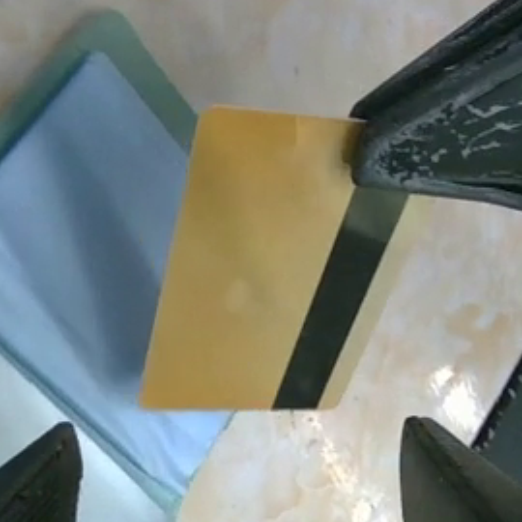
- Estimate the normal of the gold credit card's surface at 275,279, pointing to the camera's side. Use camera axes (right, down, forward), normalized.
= [0.26, 0.54, -0.80]
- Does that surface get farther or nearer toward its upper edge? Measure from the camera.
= nearer
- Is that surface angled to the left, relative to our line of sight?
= no
